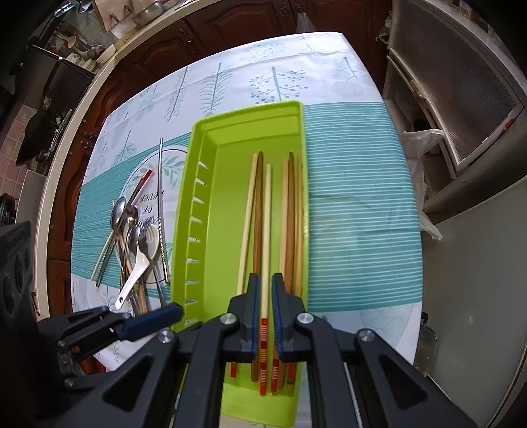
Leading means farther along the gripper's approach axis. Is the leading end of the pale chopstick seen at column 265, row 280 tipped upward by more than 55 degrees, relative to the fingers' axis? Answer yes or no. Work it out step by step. Ends: upper column 267, row 164; lower column 262, row 395
Axis, lower to upper (right, down, forward): [0.02, -0.97, 0.24]
Fingers: [0.00, -0.19, 0.98]
Result: Yes.
